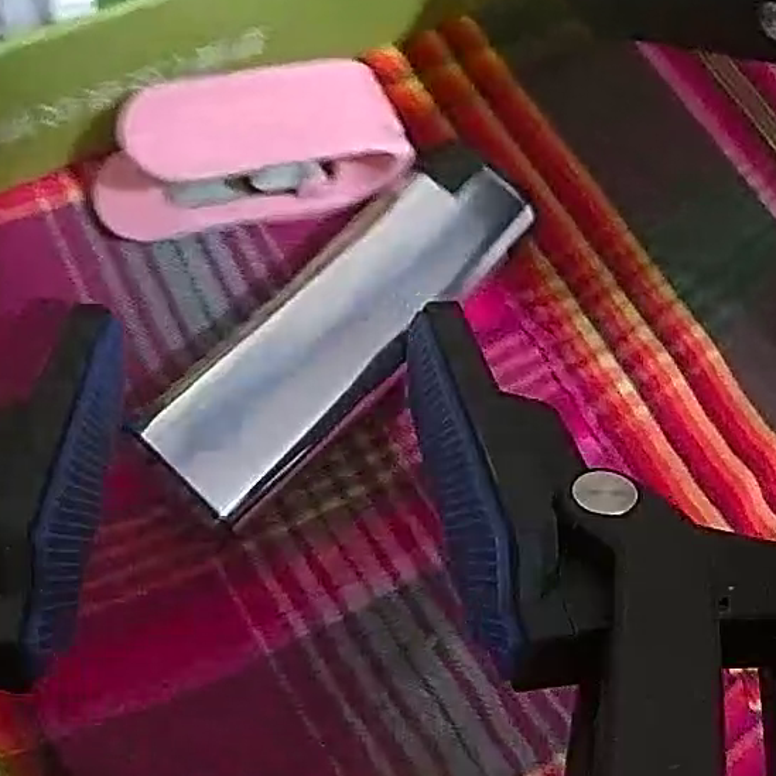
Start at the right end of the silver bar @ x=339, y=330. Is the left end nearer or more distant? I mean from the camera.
nearer
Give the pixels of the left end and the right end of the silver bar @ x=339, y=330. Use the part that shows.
x=177, y=484 and x=494, y=169
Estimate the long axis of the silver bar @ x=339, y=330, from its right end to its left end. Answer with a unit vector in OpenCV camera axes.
[-0.62, 0.68, -0.40]
